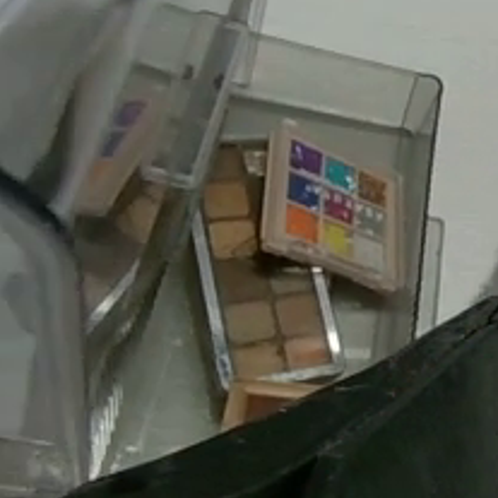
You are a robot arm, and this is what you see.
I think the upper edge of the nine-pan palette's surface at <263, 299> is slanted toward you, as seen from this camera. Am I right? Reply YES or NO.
NO

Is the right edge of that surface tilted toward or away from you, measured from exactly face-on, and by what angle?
11 deg away from me

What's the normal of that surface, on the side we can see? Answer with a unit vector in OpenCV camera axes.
(0.16, -0.44, -0.88)

